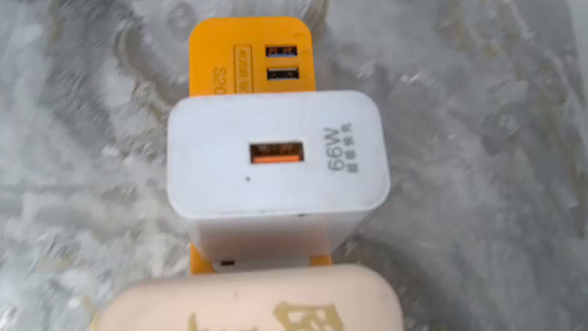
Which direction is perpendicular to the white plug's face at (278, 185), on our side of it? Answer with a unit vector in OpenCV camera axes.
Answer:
[0.11, -0.38, -0.92]
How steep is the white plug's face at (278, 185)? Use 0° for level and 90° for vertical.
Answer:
5 deg
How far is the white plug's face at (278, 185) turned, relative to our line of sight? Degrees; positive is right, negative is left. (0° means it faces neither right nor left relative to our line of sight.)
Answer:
4
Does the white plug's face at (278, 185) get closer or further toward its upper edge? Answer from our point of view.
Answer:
further
